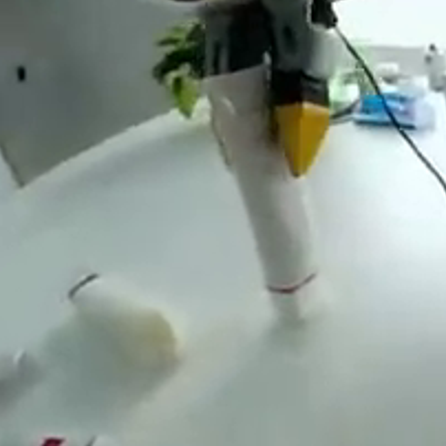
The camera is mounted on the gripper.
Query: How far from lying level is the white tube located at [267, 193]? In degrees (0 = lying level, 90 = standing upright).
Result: 84°
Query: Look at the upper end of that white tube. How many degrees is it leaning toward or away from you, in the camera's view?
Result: 17° toward me
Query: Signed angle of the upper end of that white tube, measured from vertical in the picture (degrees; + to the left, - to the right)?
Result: 19
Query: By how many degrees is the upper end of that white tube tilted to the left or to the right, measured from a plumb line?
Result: 5° to the left
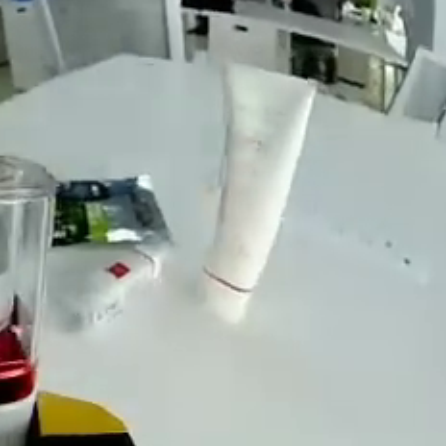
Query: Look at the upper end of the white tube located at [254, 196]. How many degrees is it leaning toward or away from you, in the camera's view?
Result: 28° toward me
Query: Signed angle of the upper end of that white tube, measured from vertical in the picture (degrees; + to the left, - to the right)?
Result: -12
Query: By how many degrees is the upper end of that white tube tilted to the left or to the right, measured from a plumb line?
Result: 0°
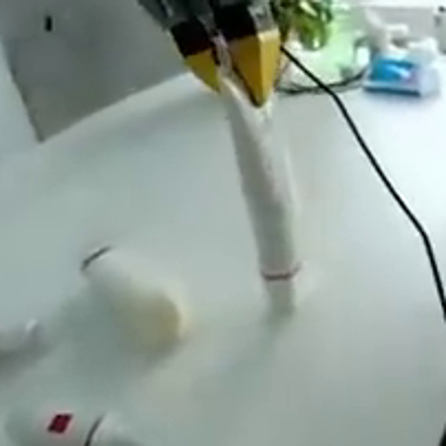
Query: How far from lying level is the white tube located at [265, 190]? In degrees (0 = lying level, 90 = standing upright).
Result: 89°
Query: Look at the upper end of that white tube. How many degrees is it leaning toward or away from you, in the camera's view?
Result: 26° toward me
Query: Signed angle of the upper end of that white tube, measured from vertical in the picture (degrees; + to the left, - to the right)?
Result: 12
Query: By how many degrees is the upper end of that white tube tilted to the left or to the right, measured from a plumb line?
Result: 1° to the right
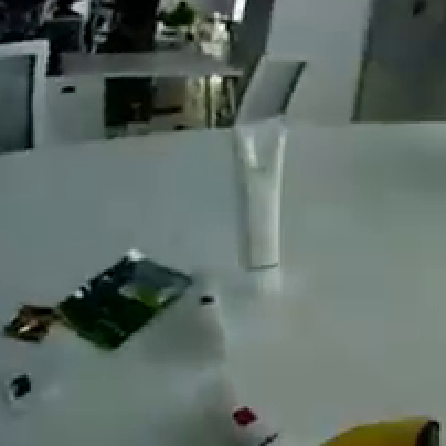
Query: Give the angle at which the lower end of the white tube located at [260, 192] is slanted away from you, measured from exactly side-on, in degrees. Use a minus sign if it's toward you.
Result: 16
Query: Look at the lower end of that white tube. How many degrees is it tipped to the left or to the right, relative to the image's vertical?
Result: 0°
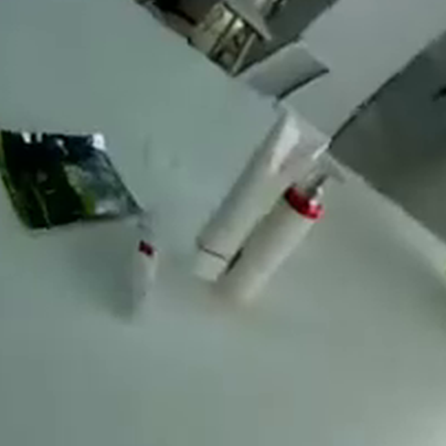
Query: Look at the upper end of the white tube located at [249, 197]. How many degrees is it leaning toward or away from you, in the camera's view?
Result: 20° toward me
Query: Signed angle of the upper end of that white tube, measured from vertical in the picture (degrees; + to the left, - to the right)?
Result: -36
